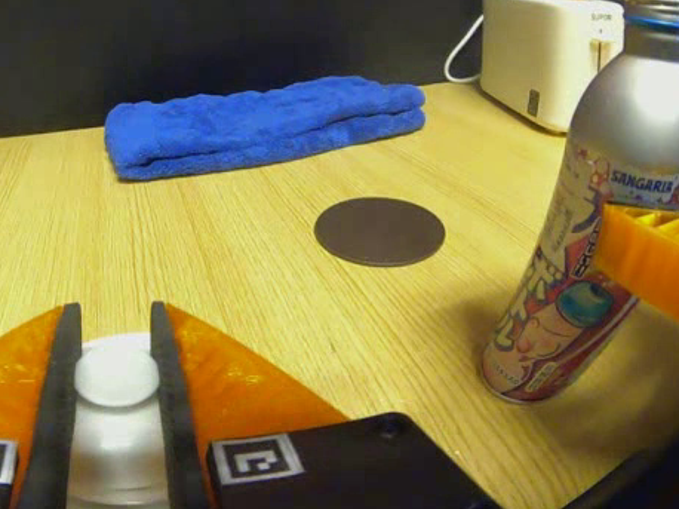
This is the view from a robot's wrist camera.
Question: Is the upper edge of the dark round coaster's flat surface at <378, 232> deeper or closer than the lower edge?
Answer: deeper

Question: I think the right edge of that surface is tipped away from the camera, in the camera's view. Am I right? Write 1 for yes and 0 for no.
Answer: 1

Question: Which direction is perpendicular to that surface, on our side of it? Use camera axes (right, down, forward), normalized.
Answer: (0.09, -0.79, -0.60)

